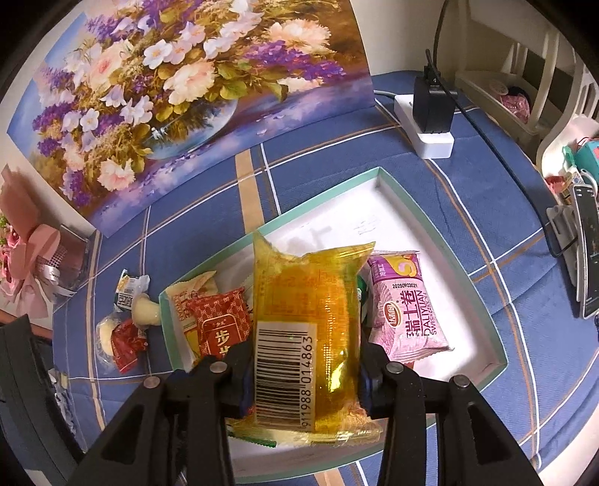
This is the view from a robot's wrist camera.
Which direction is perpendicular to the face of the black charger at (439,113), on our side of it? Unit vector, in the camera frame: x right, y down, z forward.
x=0.01, y=0.93, z=-0.37
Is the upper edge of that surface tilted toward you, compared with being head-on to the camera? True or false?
True
